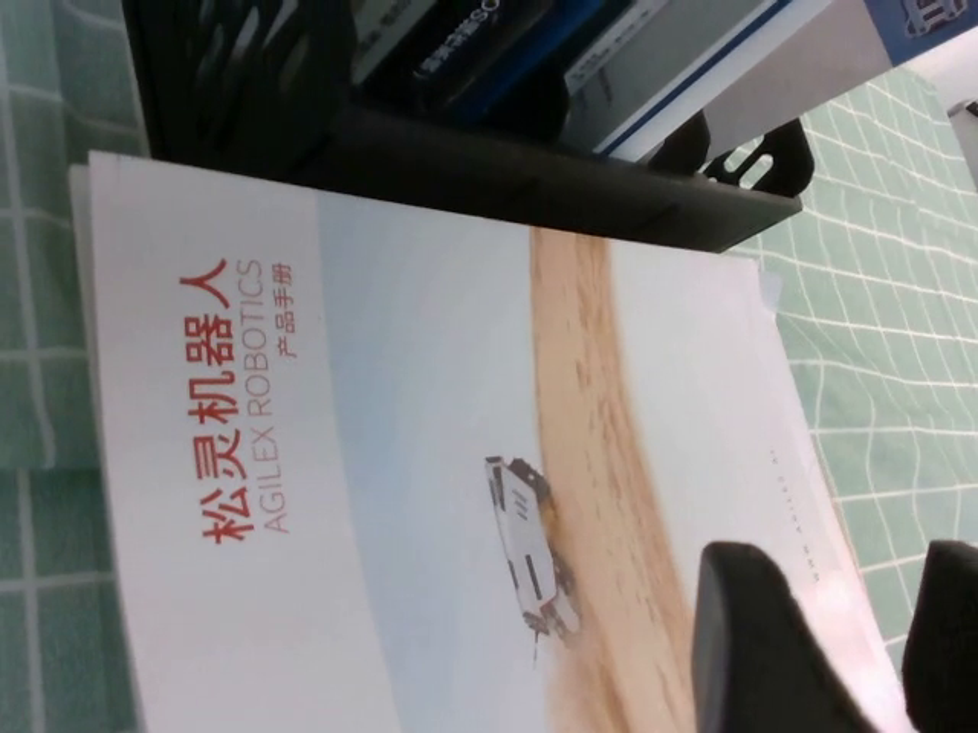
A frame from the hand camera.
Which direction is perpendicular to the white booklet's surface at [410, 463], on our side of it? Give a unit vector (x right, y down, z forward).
(0.66, -0.34, -0.67)
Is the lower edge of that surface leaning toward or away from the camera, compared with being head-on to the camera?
Toward.
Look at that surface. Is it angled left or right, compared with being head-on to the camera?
Right.
